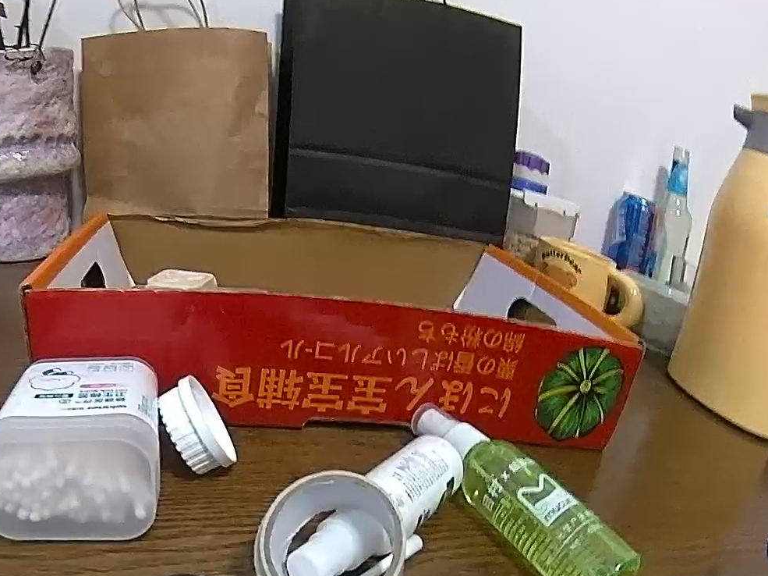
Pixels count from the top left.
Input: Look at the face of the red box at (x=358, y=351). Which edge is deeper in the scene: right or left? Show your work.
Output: Normal (right, down, forward): [0.27, 0.32, -0.91]
Result: The right edge.
